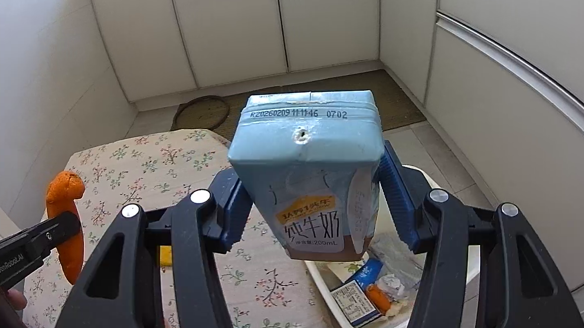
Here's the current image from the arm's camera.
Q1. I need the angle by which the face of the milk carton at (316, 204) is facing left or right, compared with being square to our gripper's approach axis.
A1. right by 1°

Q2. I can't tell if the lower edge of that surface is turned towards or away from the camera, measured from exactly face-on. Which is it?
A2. away

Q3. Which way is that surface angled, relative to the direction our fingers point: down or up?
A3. down

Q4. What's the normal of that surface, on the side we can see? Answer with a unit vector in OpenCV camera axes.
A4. x=-0.06, y=0.78, z=-0.62

